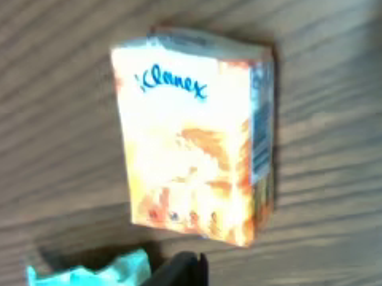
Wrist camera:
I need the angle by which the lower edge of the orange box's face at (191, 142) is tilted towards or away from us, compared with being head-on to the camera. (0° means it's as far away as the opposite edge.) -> 28° away from us
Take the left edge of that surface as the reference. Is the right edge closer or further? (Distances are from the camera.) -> closer
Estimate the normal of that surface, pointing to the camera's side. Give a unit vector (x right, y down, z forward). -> [-0.45, 0.42, -0.79]
